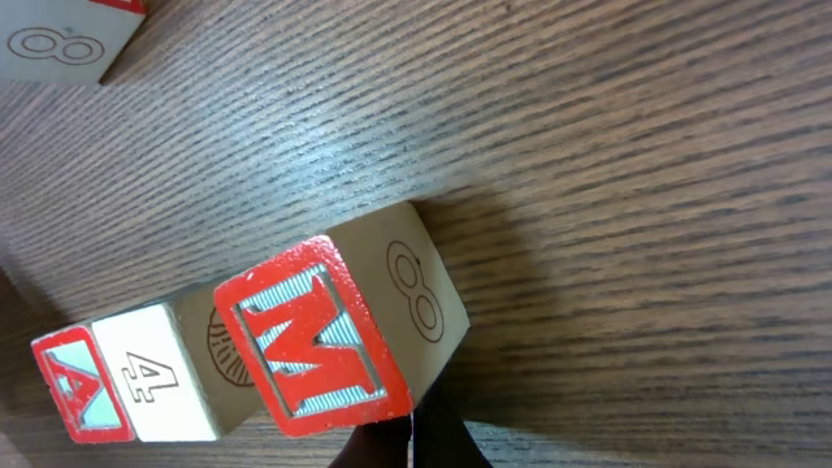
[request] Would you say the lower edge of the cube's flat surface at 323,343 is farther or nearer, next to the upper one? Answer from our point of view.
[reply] farther
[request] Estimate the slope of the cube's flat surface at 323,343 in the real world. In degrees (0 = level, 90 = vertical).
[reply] 4 degrees
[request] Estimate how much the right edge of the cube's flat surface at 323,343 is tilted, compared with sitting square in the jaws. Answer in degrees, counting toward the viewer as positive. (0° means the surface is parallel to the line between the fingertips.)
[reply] 19
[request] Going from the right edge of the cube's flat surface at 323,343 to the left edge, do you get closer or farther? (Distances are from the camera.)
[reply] farther
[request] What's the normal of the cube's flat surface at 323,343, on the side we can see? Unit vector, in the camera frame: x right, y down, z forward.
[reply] [-0.33, 0.20, -0.92]
